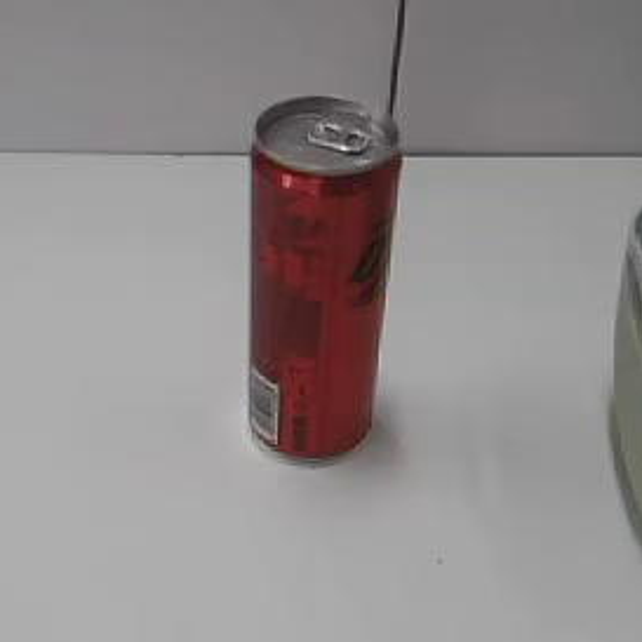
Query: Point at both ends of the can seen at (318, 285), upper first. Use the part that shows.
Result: (340, 100) and (298, 457)
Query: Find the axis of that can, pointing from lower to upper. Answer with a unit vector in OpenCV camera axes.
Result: x=0.09, y=-0.77, z=-0.63
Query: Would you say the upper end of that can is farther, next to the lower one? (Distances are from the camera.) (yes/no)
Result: No.
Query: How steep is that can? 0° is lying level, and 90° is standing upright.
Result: 85°.
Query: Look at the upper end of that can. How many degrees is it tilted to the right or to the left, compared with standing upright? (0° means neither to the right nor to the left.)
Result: To the right by 4°.
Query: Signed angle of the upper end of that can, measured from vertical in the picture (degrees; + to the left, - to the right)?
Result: -7
